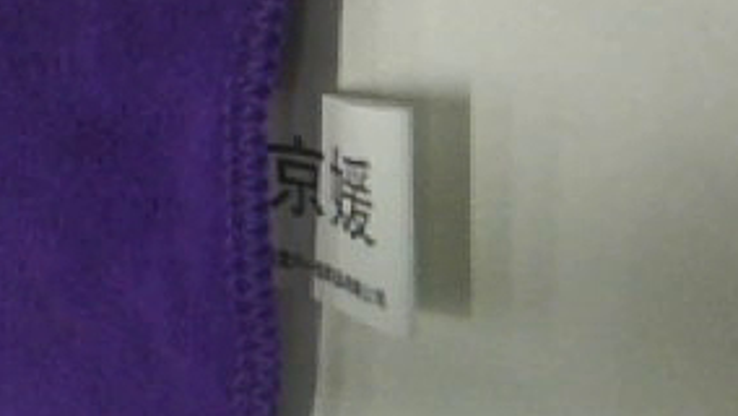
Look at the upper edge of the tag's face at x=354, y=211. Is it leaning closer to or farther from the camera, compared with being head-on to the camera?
closer to the camera

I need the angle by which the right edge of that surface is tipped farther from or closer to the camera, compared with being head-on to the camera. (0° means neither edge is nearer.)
54° closer to the camera

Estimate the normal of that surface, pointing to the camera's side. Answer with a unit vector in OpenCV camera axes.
(-0.78, 0.23, -0.58)

